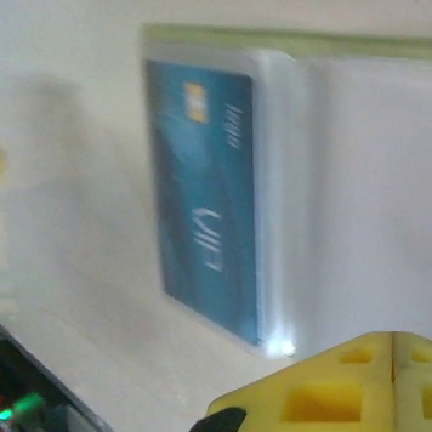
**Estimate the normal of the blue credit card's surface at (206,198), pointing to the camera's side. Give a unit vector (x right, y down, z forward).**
(-0.79, 0.27, -0.56)

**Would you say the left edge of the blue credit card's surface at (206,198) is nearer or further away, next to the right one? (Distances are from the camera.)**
Further away

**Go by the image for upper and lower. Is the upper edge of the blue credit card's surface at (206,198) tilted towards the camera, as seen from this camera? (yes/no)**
Yes

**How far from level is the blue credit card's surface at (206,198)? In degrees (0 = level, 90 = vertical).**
1 degree

